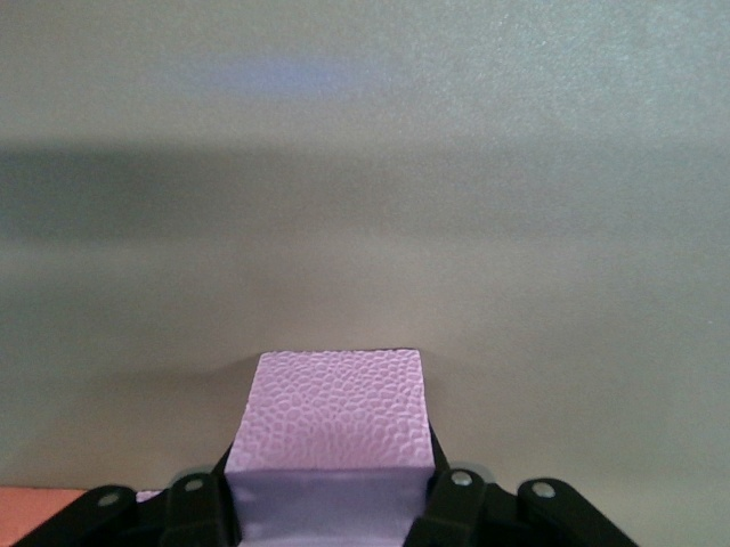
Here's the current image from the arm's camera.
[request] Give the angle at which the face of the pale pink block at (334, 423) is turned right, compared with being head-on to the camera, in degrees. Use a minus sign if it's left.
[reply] -3
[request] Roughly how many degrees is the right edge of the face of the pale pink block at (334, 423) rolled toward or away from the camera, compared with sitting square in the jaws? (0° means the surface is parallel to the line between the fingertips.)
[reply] 1 deg away
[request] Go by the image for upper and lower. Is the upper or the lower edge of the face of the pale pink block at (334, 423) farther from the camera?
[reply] upper
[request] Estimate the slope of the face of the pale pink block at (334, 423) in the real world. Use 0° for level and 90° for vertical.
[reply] 86 deg
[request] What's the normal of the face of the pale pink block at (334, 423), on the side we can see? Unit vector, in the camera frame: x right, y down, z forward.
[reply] x=0.00, y=-0.91, z=-0.40
